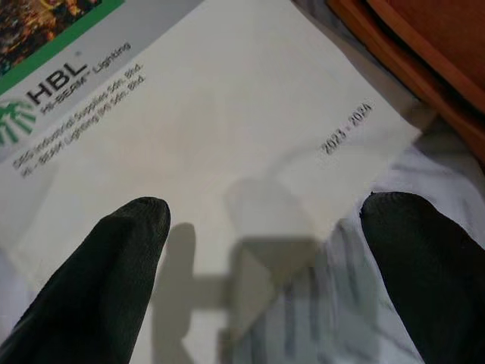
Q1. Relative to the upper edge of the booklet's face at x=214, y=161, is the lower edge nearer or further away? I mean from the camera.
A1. nearer

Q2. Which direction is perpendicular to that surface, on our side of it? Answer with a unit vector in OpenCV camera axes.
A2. (0.03, -0.22, -0.98)

